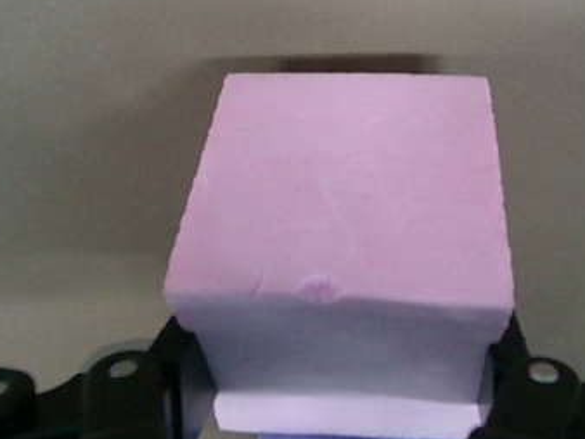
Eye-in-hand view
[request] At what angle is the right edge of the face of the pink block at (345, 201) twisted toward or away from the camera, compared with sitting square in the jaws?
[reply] away by 2°
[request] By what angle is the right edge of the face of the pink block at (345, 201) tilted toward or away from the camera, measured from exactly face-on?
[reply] toward by 3°
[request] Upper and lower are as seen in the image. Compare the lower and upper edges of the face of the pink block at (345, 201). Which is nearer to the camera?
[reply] lower
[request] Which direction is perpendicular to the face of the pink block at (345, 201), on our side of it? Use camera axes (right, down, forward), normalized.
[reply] [-0.10, -0.52, -0.85]
